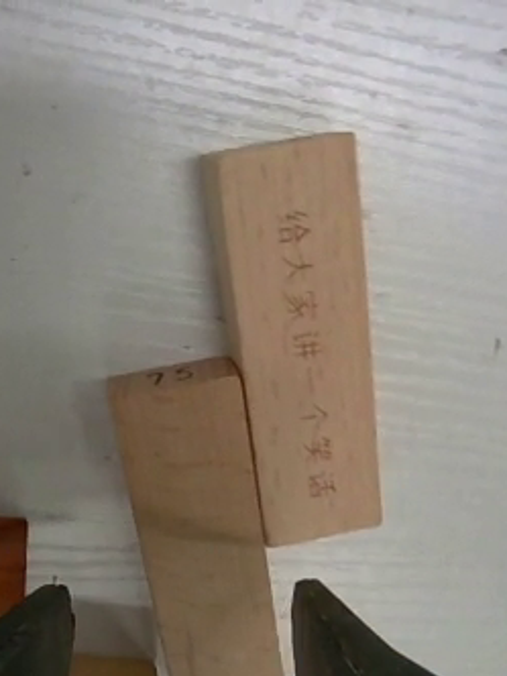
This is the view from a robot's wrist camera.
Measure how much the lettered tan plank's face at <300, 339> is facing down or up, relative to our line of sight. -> down by 15°
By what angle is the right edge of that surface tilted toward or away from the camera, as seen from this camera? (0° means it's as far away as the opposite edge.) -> away from the camera by 11°
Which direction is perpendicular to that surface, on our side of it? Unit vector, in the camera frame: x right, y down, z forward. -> x=0.12, y=0.26, z=-0.96
